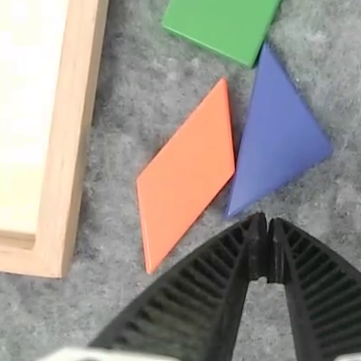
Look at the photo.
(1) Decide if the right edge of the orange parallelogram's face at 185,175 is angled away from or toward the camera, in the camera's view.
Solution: Toward.
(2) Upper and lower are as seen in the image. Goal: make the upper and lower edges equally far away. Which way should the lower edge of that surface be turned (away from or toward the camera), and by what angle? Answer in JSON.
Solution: {"turn": "toward", "degrees": 4}
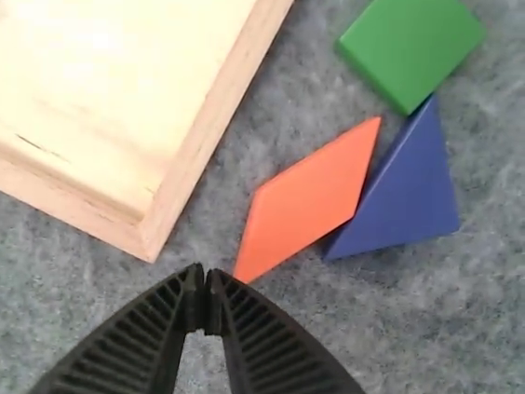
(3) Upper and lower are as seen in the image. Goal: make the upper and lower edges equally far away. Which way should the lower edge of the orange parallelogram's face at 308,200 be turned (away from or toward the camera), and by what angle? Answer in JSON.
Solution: {"turn": "toward", "degrees": 8}
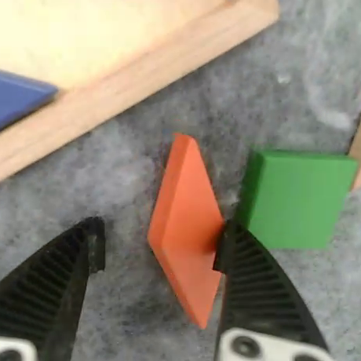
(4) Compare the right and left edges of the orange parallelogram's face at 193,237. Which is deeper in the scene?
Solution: Right.
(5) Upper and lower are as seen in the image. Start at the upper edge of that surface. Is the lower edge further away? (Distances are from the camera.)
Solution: Yep.
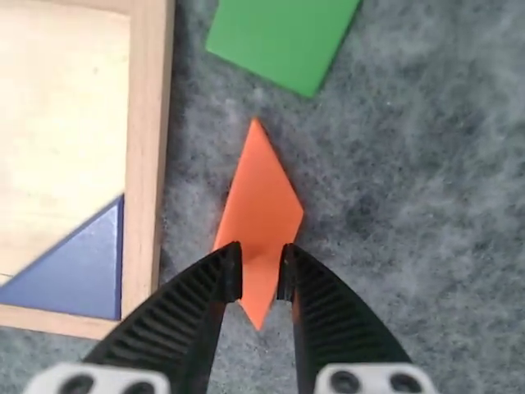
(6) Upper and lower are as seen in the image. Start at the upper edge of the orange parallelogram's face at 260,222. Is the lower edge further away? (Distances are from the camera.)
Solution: Yep.
